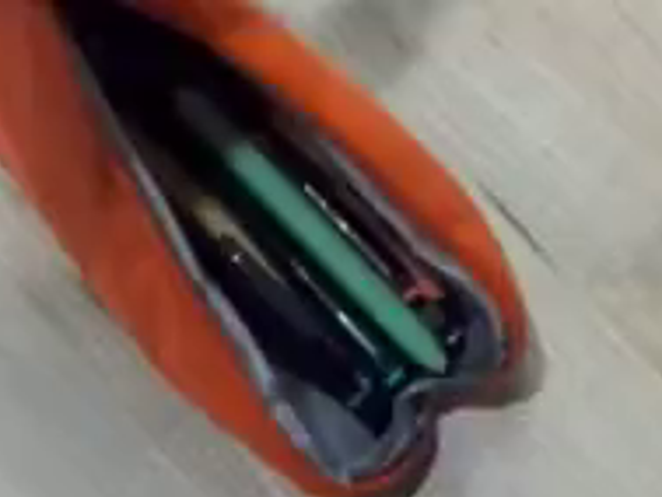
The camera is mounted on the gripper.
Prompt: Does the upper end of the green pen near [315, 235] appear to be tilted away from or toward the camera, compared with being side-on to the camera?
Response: Away.

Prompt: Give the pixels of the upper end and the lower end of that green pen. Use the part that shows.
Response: [181, 91] and [443, 372]

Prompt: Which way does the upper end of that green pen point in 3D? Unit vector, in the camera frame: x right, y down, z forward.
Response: (-0.68, -0.70, 0.21)

